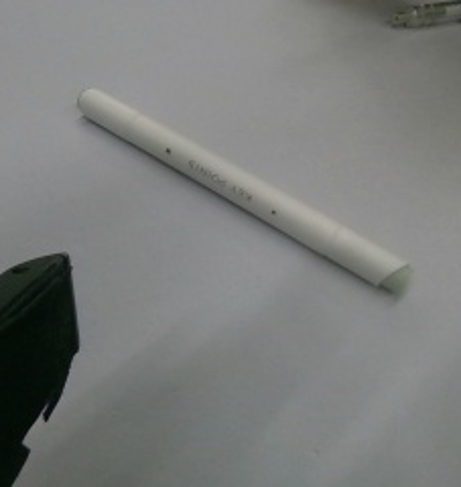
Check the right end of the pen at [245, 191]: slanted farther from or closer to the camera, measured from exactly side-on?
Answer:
closer to the camera
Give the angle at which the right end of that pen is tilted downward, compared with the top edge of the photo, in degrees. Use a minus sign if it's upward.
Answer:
30
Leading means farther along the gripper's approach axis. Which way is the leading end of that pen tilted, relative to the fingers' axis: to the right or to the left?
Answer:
to the left
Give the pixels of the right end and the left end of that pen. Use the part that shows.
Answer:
[408, 284] and [78, 97]
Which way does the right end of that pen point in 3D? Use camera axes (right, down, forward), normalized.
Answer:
(0.83, 0.51, -0.23)
